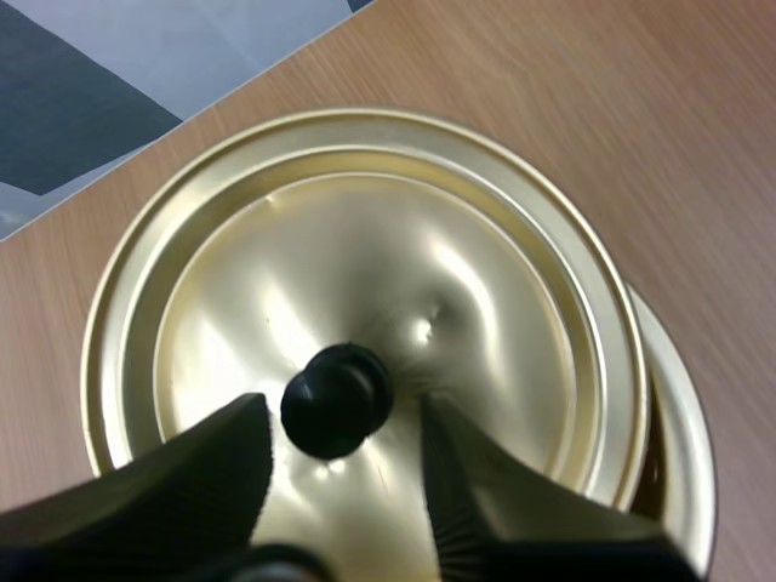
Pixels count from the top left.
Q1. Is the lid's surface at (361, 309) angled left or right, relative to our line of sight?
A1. Left.

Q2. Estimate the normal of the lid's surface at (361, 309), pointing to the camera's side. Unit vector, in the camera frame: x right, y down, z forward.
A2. [-0.12, -0.03, -0.99]

